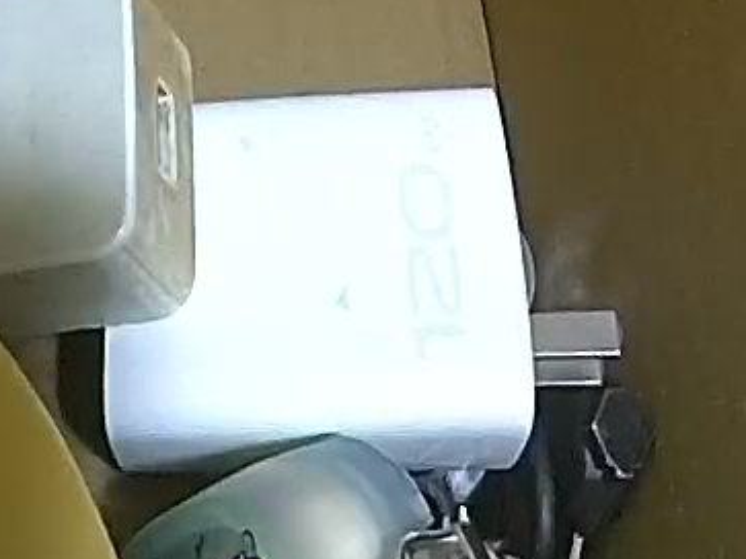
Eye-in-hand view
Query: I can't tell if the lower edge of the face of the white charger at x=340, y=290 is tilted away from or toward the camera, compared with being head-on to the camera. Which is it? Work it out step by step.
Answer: Normal (right, down, forward): x=0.05, y=-0.39, z=-0.92
Result: toward the camera
